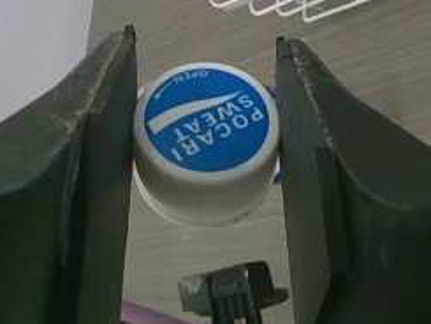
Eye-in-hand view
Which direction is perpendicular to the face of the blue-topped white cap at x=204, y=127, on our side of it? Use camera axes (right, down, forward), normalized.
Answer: [0.09, -0.53, -0.84]
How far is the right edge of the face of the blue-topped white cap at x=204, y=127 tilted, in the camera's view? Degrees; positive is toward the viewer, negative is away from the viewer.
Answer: -6
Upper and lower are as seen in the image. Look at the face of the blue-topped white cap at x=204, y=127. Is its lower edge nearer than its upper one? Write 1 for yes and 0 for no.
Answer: 1
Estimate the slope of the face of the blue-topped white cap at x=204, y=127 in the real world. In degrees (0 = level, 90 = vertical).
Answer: 59°
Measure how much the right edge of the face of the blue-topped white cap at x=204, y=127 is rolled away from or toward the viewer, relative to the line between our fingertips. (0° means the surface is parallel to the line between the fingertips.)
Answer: Away by 5°
